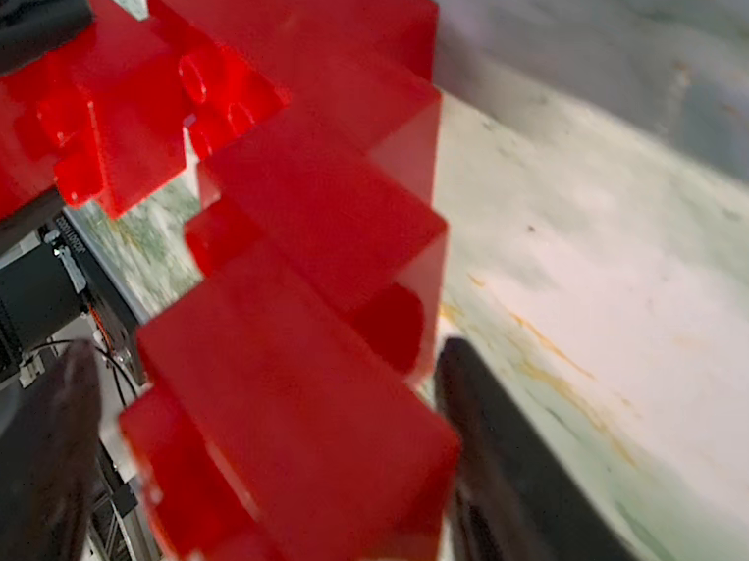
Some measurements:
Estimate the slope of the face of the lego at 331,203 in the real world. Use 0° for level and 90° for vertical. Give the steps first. Normal (right, down, forward): x=0.16, y=-0.48, z=-0.86
Up: x=-0.69, y=0.55, z=-0.47
Result: 88 degrees.
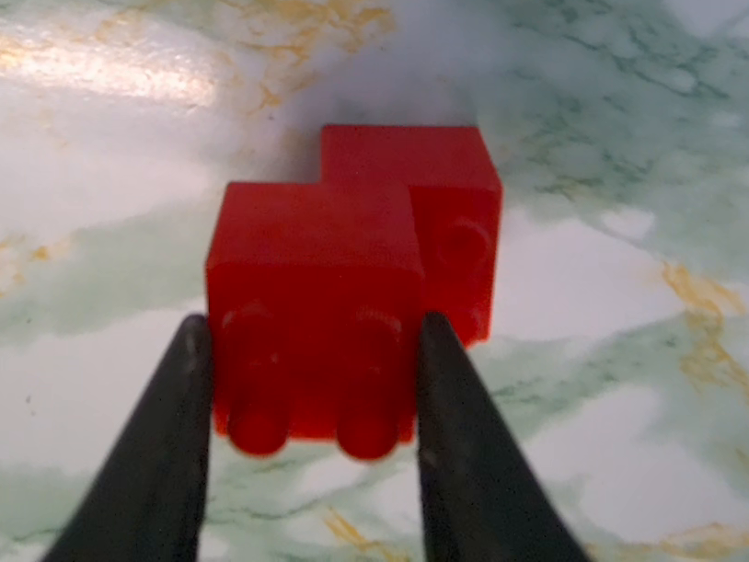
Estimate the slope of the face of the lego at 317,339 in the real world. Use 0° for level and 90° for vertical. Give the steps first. Normal (right, down, forward): x=0.11, y=0.45, z=-0.88
Up: x=0.07, y=0.64, z=-0.77
Result: 13 degrees.
